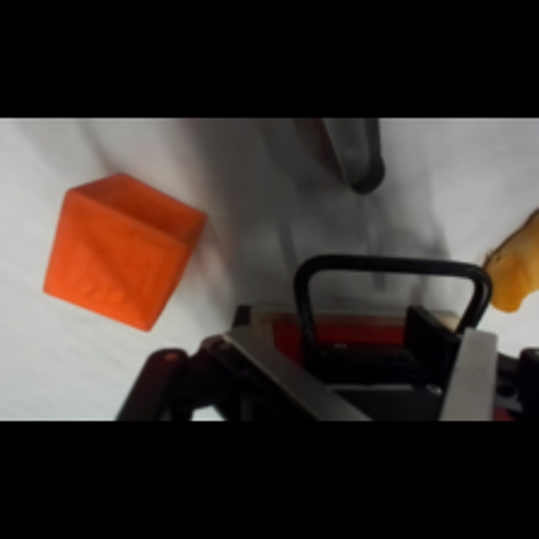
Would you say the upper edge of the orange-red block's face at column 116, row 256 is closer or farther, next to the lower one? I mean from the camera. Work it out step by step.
Normal (right, down, forward): (0.04, 0.40, -0.91)
Result: closer
